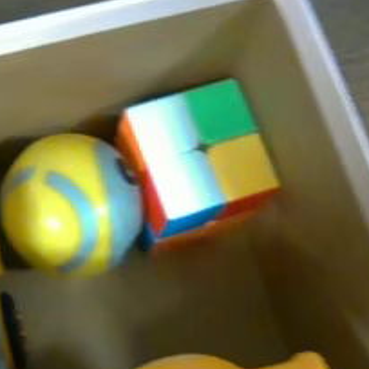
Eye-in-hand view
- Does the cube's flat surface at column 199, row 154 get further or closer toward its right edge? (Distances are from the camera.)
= further
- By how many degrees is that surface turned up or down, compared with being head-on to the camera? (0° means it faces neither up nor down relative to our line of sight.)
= up by 25 deg
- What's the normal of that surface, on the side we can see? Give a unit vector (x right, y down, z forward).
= (0.22, -0.37, -0.90)
